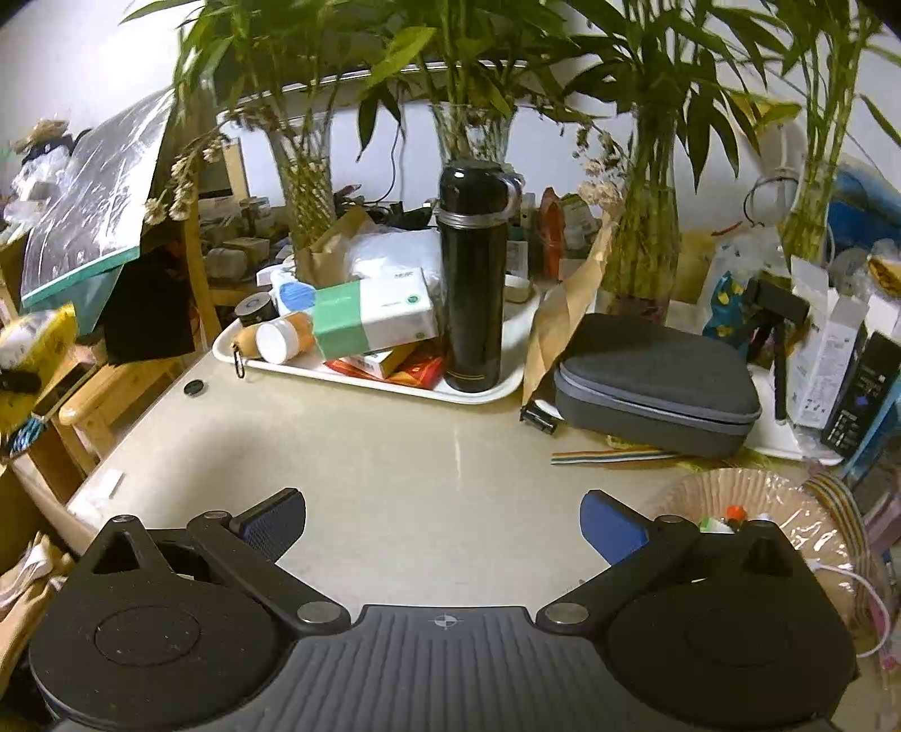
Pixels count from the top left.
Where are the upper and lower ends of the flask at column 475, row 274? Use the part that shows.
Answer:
column 478, row 156 and column 470, row 393
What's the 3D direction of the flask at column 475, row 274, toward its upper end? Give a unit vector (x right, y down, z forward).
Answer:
x=0.00, y=-0.79, z=-0.62
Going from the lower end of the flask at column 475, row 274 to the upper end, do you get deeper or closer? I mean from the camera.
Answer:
closer
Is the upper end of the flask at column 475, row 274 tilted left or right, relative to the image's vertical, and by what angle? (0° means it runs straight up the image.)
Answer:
right by 2 degrees
